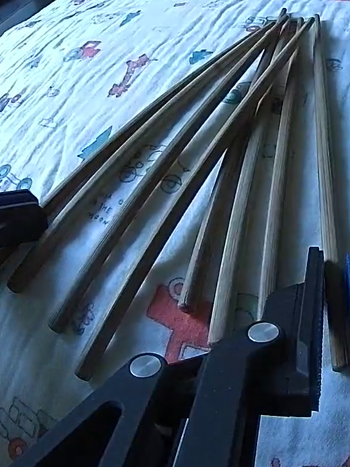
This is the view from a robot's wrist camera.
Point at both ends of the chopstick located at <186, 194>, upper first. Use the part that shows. <313, 19> and <82, 379>
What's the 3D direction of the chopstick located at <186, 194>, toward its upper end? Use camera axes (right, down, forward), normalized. x=0.50, y=-0.80, z=0.32
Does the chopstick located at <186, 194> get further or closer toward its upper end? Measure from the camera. further
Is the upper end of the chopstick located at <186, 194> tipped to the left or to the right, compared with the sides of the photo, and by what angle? 33° right
